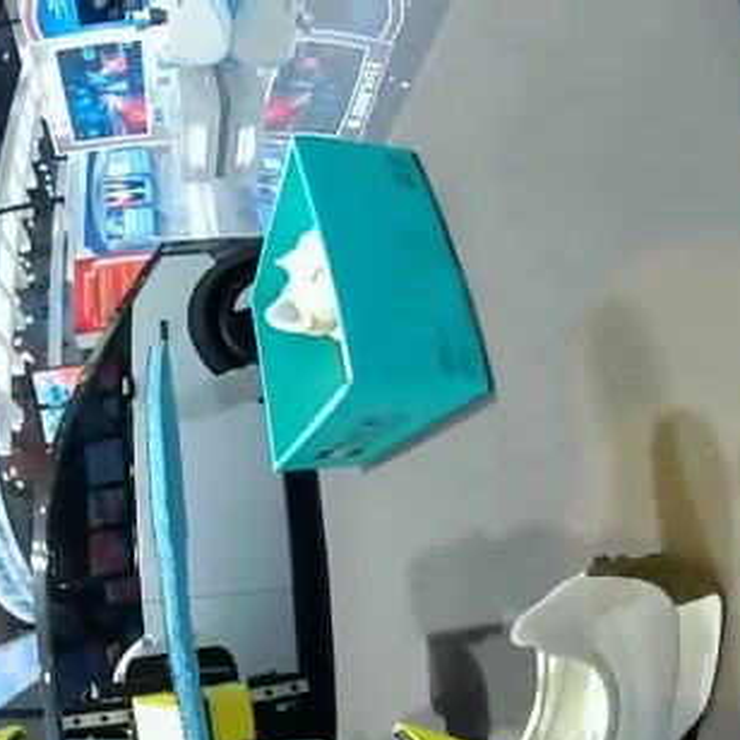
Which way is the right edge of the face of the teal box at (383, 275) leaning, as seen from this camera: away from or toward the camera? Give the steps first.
Normal (right, down, forward): (0.37, -0.37, -0.85)
Result: away from the camera
